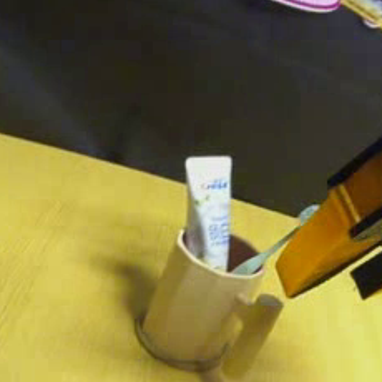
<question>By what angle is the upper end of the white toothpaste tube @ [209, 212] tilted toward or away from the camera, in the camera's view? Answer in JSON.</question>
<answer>{"direction": "away", "degrees": 6}</answer>
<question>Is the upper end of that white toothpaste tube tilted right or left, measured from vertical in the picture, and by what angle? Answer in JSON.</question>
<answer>{"direction": "none", "degrees": 0}</answer>
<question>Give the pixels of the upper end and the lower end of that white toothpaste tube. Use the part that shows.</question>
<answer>[208, 156] and [208, 268]</answer>
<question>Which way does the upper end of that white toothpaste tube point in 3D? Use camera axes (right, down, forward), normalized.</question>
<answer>[0.00, -0.99, 0.15]</answer>
